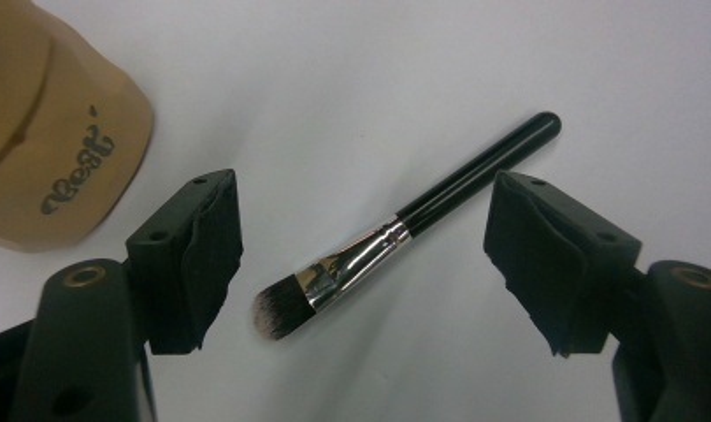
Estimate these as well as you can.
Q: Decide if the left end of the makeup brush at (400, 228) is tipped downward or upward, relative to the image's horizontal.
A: down
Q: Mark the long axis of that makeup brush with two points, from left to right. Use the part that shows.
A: (258, 329) and (557, 116)
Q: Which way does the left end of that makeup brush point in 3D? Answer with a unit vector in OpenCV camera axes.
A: x=-0.81, y=0.58, z=-0.07
